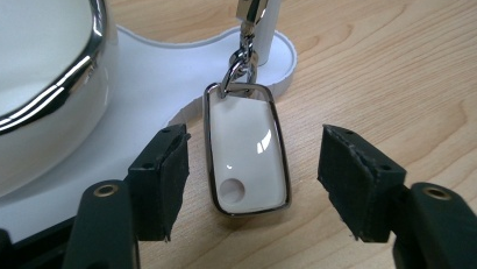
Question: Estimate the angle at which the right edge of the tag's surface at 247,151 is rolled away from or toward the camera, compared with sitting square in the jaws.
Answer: 1° toward

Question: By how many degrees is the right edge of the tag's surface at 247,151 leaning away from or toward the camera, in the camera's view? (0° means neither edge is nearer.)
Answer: 3° away

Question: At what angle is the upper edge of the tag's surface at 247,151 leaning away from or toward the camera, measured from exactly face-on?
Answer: 6° away

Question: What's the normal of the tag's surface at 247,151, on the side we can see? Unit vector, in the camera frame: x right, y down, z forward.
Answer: x=0.02, y=-0.17, z=-0.98

